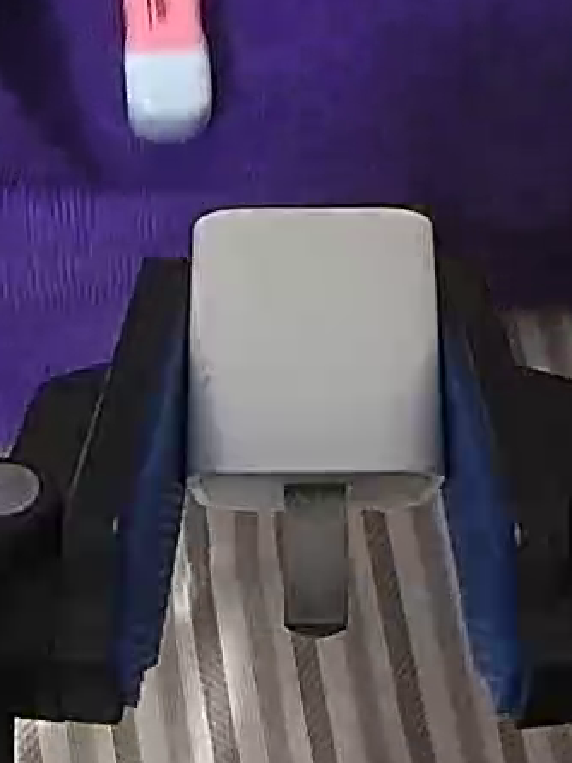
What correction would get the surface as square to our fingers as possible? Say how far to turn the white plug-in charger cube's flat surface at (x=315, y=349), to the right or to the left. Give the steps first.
Normal (right, down, forward): x=0.01, y=-0.14, z=-0.99
Fingers: x=0.00, y=-0.57, z=0.82
Result: 0°.

